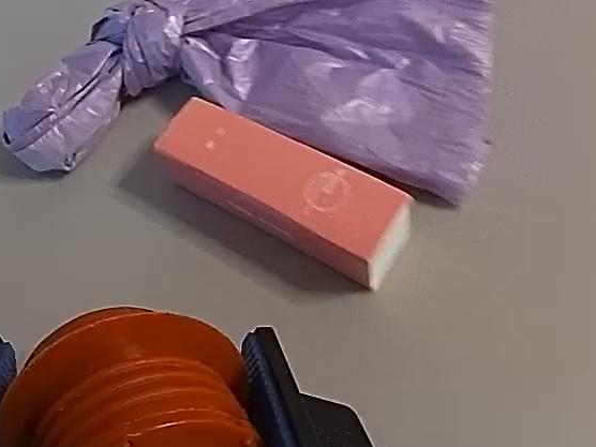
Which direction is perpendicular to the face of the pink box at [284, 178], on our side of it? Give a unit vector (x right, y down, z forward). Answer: [-0.13, -0.43, -0.89]
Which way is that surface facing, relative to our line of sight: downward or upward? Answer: up
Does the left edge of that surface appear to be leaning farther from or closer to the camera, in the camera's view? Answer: farther
